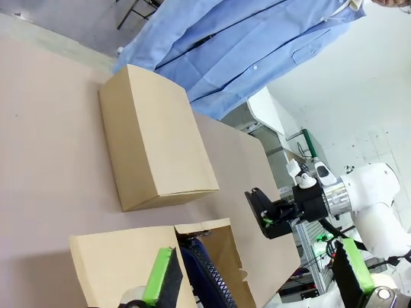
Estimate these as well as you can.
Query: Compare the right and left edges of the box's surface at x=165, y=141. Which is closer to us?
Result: left
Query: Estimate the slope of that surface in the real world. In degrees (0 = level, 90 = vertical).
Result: 2°
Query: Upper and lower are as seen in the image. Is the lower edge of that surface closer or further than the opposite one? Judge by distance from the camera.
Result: closer
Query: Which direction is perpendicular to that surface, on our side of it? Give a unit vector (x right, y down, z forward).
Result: [0.77, -0.39, -0.50]
